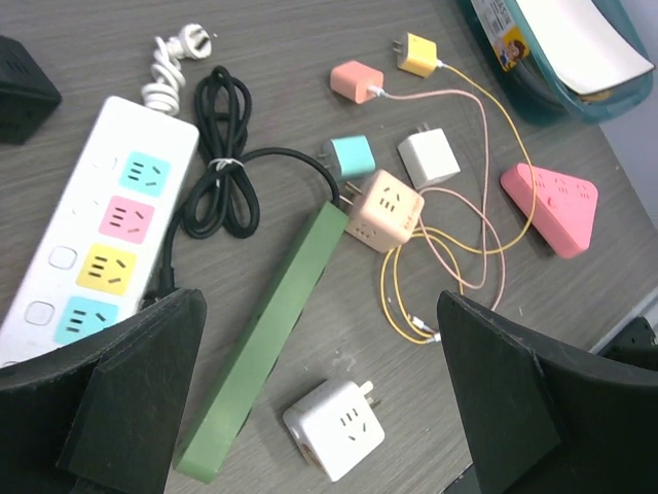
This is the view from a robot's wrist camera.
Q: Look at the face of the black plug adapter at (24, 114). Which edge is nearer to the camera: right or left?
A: The left edge.
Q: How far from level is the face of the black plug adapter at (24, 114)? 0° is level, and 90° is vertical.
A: 89°.
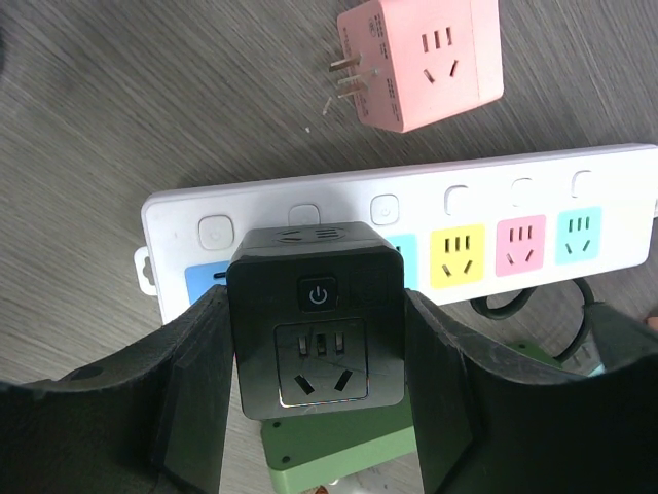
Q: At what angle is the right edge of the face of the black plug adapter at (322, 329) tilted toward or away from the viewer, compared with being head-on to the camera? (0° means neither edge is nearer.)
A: Away from the viewer by 5°.
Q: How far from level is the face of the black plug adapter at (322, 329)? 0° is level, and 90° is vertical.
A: 17°.
